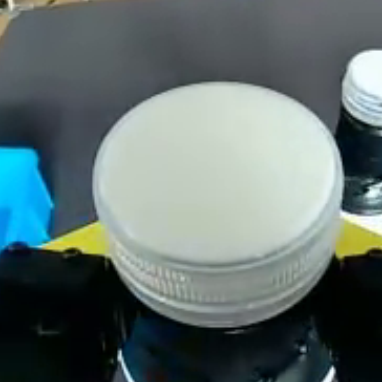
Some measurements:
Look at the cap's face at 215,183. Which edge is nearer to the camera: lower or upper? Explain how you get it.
Normal (right, down, forward): x=-0.09, y=-0.53, z=-0.85
Result: the lower edge
